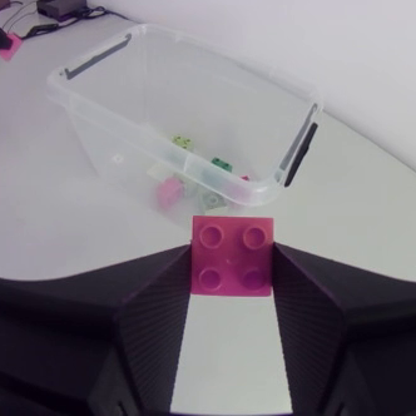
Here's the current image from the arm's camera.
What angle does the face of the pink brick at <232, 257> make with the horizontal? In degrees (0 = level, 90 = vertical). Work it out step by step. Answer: Normal (right, down, forward): [-0.09, -0.05, -0.99]
Up: [0.08, -0.51, -0.85]
Result: 30 deg
